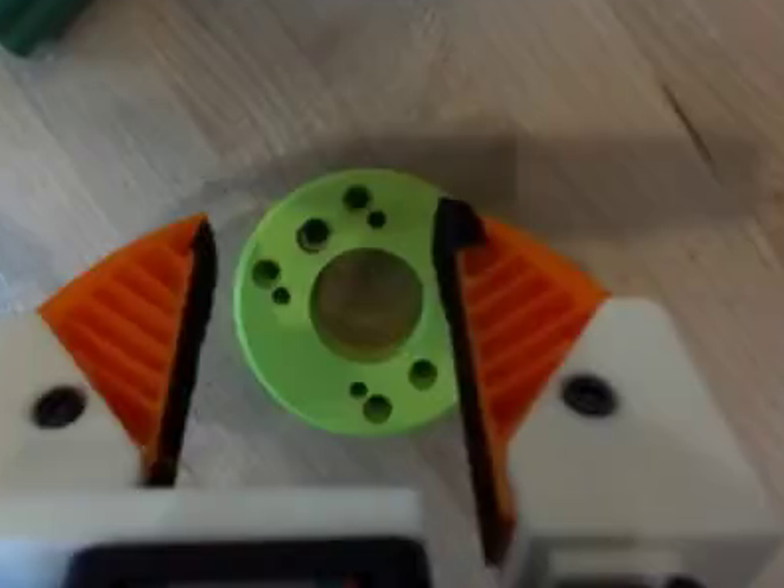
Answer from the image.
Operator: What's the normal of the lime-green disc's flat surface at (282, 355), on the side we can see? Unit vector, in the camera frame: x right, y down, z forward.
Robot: x=0.07, y=0.09, z=-0.99
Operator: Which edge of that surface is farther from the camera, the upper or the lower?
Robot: Lower.
